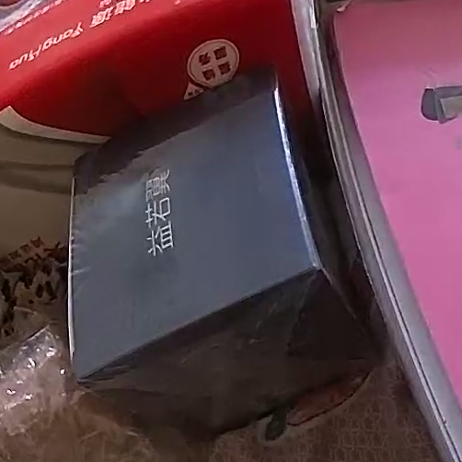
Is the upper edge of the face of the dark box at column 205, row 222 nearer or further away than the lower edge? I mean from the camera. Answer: further away
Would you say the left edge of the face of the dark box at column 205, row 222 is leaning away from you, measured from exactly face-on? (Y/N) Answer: Y
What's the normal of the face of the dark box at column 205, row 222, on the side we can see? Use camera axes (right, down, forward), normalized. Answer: [-0.41, -0.50, -0.77]
